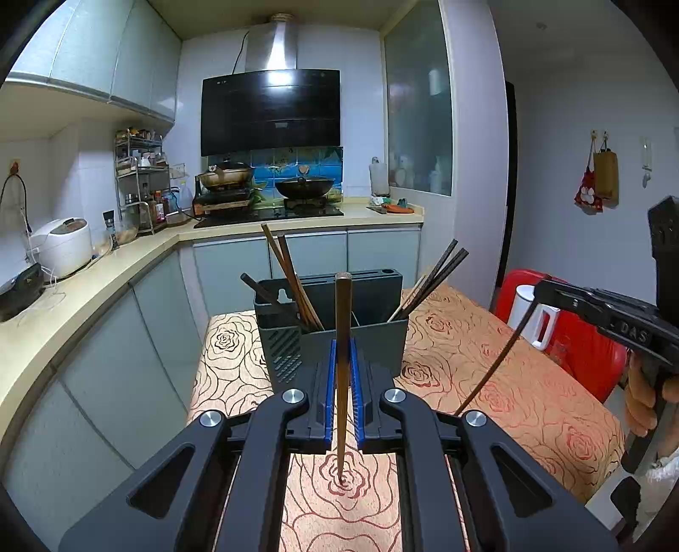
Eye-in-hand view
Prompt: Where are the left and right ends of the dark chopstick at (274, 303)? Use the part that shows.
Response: (242, 273) and (307, 331)

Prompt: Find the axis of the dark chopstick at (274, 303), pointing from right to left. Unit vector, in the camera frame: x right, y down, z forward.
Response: x=-0.39, y=-0.57, z=-0.72

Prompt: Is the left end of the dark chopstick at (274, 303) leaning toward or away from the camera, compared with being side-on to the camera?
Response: Toward

